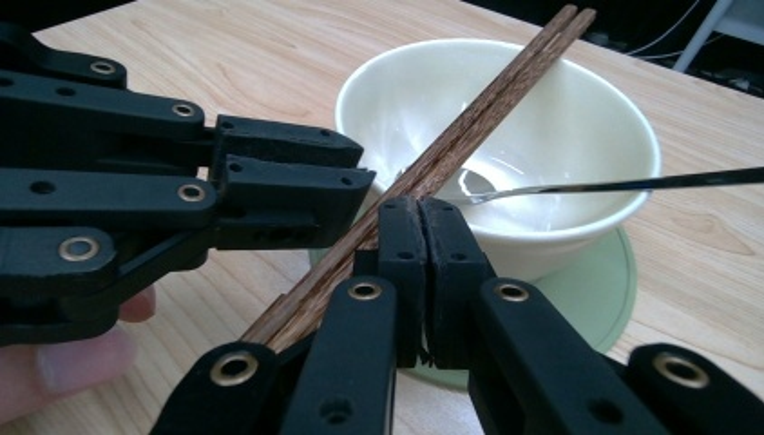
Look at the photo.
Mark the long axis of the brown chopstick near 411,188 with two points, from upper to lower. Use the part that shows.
589,8 and 252,349
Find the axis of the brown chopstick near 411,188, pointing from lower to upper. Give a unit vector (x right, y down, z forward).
[0.62, -0.63, 0.47]
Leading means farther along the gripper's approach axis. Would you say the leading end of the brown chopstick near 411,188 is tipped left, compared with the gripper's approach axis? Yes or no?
no
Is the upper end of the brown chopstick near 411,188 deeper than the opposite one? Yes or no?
yes
